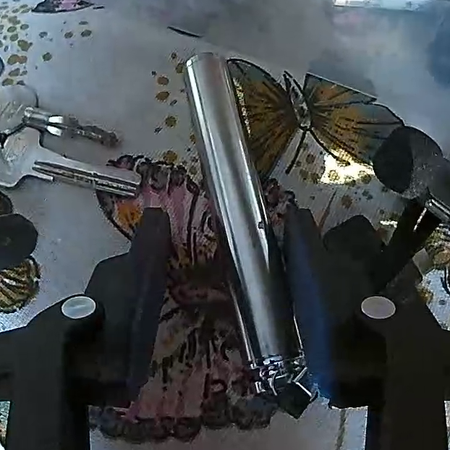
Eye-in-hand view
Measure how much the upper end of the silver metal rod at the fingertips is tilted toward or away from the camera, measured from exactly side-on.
Away from the camera by 25 deg
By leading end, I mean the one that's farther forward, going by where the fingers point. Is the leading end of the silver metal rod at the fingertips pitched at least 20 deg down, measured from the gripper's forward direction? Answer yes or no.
No
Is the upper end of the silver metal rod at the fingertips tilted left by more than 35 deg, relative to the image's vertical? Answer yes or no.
No
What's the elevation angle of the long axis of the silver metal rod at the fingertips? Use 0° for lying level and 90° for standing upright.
0 deg
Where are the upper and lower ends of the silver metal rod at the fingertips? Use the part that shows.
column 201, row 53 and column 282, row 383
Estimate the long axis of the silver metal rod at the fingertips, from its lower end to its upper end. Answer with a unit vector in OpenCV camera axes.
[-0.20, -0.91, 0.36]
